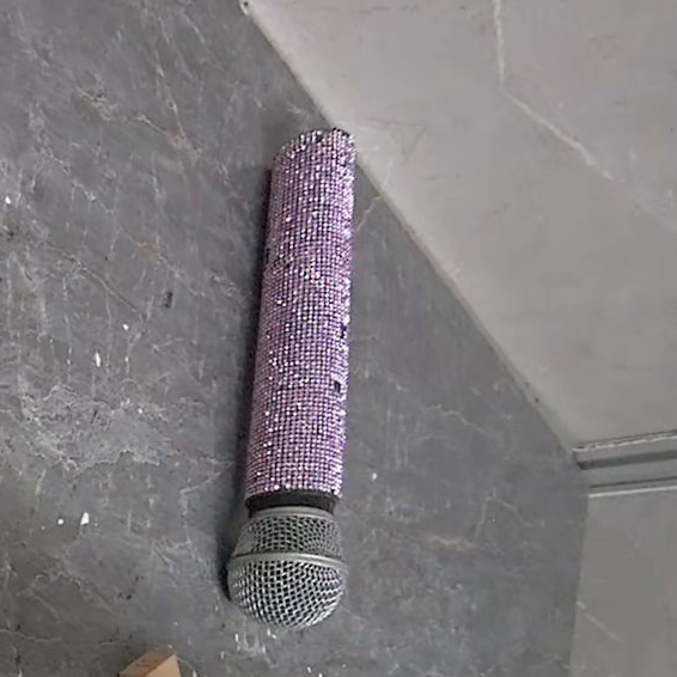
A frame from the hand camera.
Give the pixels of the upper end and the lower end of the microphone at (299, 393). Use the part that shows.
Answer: (314, 130) and (285, 628)
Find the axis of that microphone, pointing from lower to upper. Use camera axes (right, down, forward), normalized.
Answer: [-0.03, -0.89, 0.46]
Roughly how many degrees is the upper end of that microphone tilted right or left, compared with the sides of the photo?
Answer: 3 deg right
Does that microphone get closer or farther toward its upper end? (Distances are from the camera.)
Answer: farther
